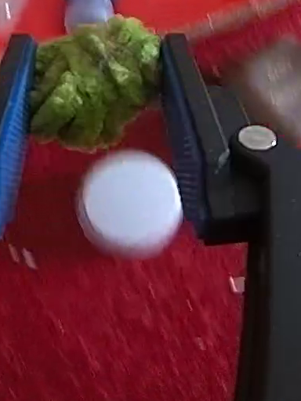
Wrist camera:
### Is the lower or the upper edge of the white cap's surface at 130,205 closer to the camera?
The lower edge

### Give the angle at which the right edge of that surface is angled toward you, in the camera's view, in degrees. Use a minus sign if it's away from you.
-8

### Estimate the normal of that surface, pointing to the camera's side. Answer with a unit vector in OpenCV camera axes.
(0.17, -0.26, -0.95)

